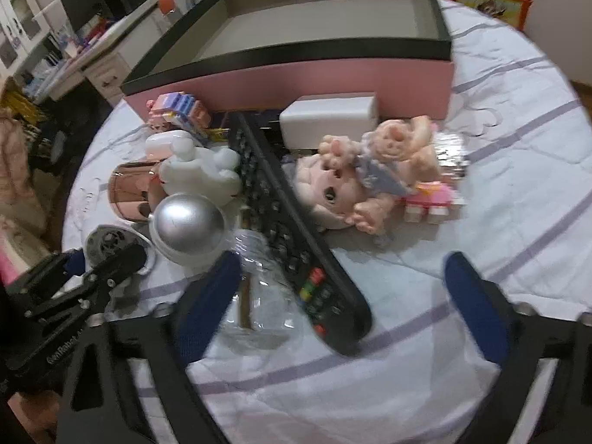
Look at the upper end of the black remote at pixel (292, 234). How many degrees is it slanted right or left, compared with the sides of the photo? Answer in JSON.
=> {"direction": "left", "degrees": 28}
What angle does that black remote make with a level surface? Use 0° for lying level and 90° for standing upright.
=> 0 degrees
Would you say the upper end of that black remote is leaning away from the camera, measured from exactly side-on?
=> yes
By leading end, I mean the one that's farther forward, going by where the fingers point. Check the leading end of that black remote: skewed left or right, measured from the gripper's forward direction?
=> left
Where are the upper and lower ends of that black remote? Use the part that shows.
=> (234, 111) and (360, 351)
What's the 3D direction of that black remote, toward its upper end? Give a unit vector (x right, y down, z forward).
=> (-0.42, -0.79, 0.45)
